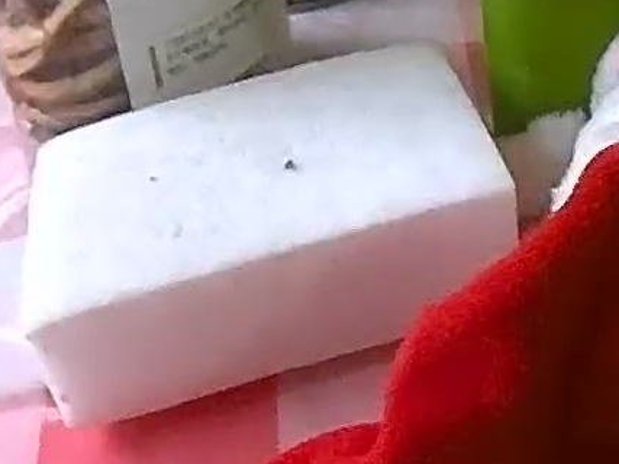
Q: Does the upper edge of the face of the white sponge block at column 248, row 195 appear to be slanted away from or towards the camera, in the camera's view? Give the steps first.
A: Normal (right, down, forward): [-0.19, -0.77, -0.61]
Result: Away from the camera
